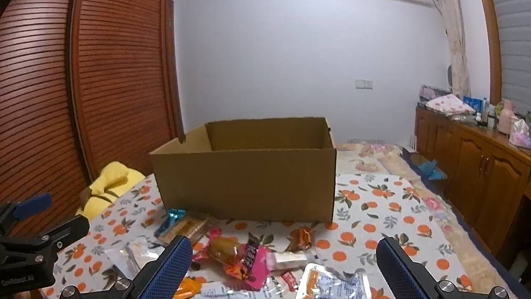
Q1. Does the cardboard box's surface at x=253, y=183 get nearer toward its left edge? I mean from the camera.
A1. no

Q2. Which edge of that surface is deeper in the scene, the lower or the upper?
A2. the lower edge

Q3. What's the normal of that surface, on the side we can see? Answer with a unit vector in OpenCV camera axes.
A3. [-0.18, 0.36, -0.91]

